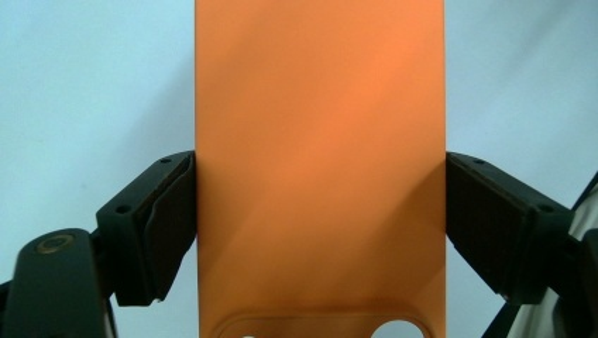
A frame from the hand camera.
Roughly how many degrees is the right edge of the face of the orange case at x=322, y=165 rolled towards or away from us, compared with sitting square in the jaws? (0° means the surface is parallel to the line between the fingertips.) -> 2 deg away
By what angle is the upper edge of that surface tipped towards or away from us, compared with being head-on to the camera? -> 0 deg
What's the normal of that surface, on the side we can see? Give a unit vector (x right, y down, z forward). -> [0.04, 0.02, -1.00]
